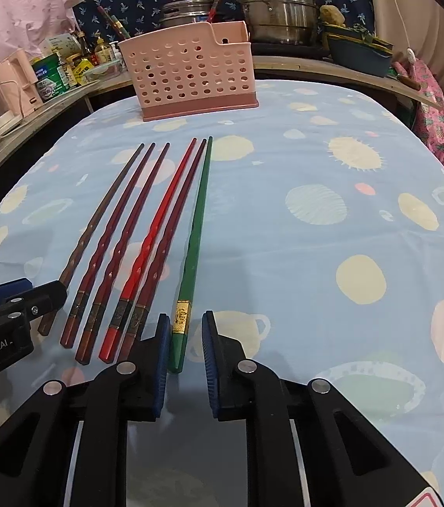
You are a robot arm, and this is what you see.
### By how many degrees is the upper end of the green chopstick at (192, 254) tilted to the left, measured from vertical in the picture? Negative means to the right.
-9

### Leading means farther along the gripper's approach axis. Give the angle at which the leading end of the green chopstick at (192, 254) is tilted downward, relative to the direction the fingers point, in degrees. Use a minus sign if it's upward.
-40

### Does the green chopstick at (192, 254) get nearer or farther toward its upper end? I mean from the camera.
farther

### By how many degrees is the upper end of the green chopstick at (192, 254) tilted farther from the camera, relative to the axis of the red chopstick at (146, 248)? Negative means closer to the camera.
2

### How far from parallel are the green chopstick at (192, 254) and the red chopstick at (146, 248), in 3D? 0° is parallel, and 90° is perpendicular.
6°

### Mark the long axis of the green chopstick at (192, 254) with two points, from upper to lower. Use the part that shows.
(210, 136) and (173, 373)

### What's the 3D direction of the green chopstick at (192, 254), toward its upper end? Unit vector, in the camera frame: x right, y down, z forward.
(0.05, -0.79, 0.61)

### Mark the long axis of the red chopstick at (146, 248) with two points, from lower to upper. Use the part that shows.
(104, 362) and (195, 138)

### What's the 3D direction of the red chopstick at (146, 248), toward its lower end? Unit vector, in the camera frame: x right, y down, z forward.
(-0.15, 0.79, -0.59)

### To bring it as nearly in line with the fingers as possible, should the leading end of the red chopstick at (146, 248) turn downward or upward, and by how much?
turn it down by 42°

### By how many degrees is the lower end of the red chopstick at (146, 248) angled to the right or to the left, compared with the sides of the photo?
left by 22°

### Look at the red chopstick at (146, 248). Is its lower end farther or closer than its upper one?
closer

